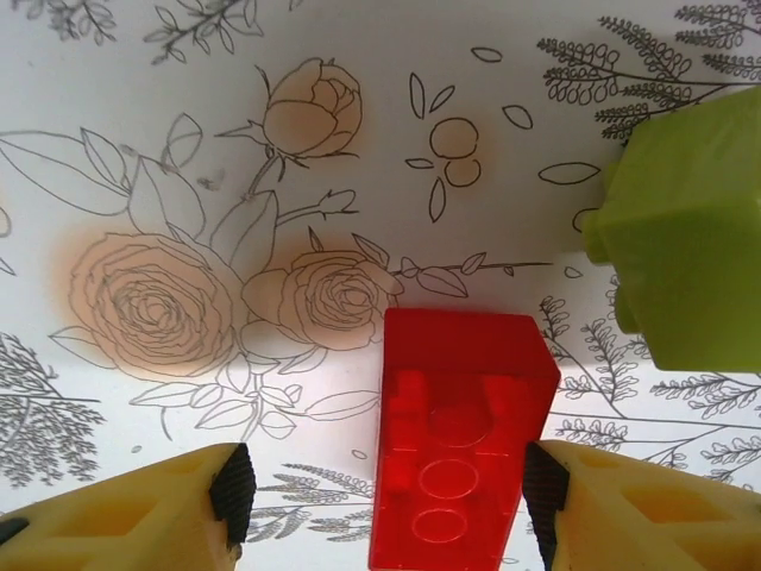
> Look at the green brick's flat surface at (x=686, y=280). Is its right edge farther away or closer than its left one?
Closer
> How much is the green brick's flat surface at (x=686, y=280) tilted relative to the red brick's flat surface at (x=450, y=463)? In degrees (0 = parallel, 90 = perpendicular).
36°
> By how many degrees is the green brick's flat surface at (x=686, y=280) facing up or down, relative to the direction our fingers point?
Down by 23°
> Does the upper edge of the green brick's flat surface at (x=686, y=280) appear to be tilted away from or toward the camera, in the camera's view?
Toward
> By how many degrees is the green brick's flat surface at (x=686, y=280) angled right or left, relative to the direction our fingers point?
Left by 34°
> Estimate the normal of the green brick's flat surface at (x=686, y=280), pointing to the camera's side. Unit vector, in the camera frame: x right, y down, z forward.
x=-0.52, y=0.64, z=-0.57
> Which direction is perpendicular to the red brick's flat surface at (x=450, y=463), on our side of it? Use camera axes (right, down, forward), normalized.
x=-0.02, y=0.47, z=-0.88
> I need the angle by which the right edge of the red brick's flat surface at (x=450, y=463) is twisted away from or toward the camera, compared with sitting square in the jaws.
Toward by 1°
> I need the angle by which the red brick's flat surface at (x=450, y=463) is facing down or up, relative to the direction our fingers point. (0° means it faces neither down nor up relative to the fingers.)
Down by 3°
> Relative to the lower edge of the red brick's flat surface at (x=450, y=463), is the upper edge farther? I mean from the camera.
No
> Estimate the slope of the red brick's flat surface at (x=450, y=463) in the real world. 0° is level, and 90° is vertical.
1°
